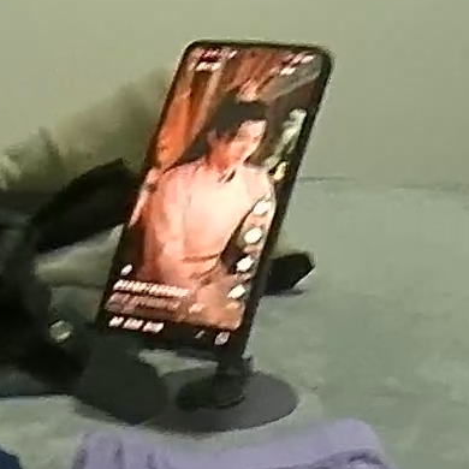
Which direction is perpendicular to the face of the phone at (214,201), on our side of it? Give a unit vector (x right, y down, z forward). [-0.36, -0.32, -0.88]
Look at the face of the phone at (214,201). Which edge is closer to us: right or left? The right edge
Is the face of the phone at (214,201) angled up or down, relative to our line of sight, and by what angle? Up by 22 deg
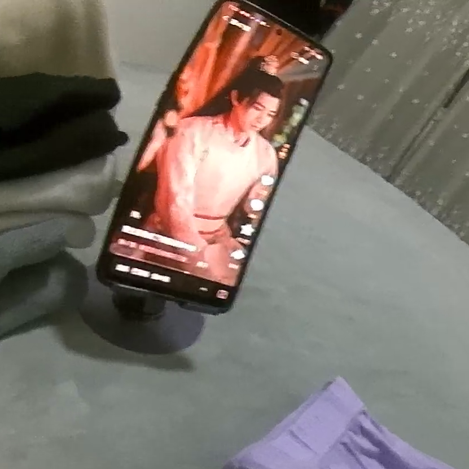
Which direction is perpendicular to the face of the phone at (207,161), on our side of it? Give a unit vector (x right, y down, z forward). [0.40, 0.08, -0.91]
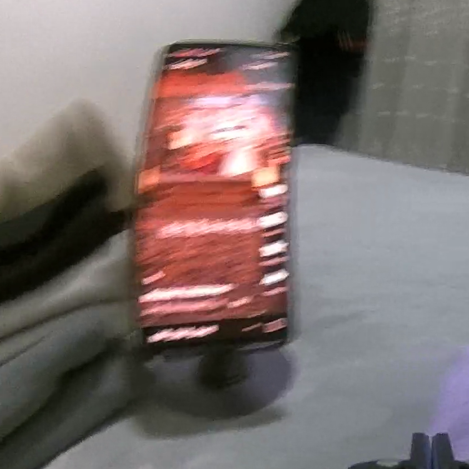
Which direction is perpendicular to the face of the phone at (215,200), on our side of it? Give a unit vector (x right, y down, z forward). [0.06, -0.23, -0.97]
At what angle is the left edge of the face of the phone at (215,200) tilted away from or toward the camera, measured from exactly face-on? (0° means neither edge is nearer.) Toward the camera by 1 deg
